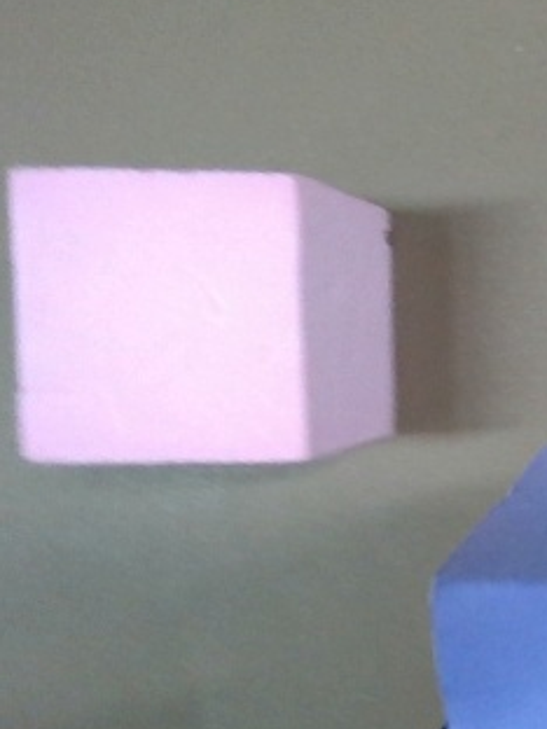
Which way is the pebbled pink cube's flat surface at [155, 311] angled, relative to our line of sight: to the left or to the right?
To the left.

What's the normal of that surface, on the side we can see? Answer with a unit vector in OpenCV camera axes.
x=-0.39, y=0.02, z=-0.92

